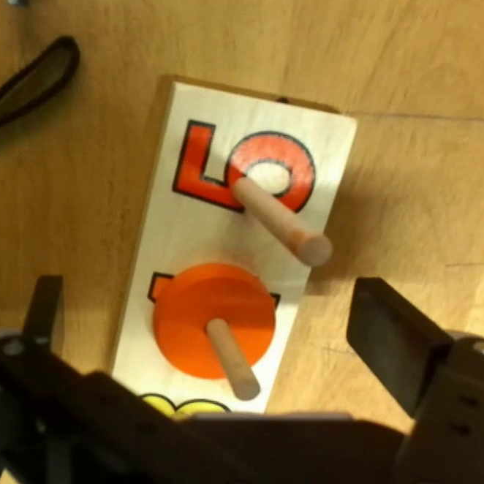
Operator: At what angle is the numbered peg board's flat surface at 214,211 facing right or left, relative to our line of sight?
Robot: Right by 7°.
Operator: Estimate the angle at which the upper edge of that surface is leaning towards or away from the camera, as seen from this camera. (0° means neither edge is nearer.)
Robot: Towards by 16°.
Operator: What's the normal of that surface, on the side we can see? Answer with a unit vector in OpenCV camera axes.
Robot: [0.17, 0.32, -0.93]
